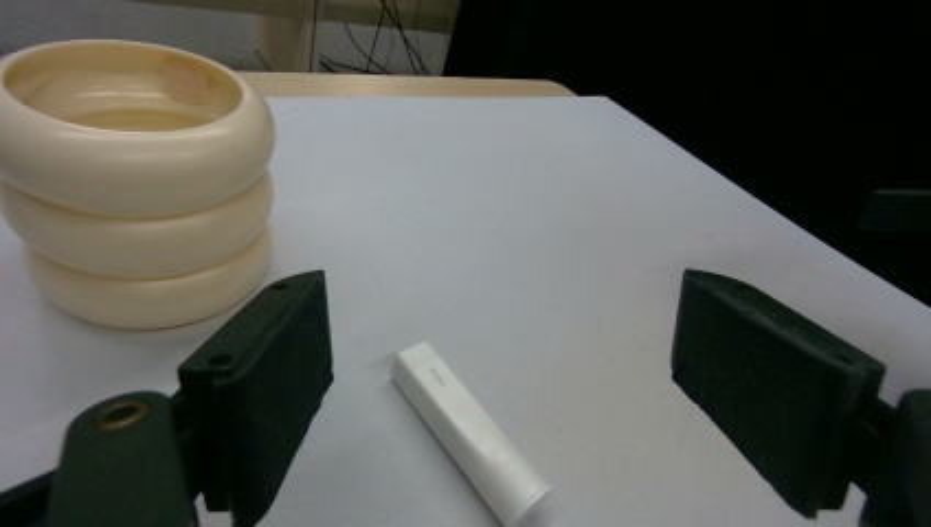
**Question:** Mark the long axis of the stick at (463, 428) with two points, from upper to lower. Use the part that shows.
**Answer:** (402, 351) and (530, 512)

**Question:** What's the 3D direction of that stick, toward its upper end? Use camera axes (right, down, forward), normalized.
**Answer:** x=-0.62, y=-0.62, z=0.48

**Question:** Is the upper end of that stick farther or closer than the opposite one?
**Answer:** Farther.

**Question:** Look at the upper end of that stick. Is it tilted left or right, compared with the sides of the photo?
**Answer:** Left.

